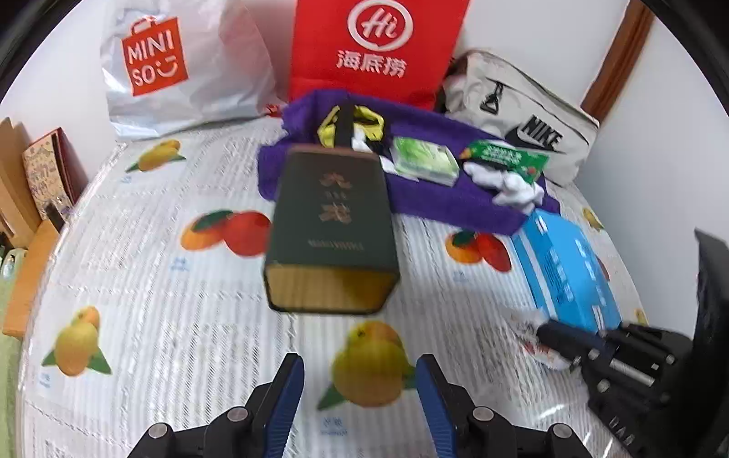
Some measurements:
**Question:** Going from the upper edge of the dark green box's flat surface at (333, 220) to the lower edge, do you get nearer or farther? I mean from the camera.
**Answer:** nearer

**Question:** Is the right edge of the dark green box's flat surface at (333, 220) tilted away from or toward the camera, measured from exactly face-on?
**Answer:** away

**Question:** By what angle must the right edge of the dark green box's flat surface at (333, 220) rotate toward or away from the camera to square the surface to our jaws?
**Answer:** turn it toward the camera by 10°

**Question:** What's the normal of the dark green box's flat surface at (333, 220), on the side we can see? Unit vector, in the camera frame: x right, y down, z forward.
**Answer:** [0.21, -0.65, -0.73]

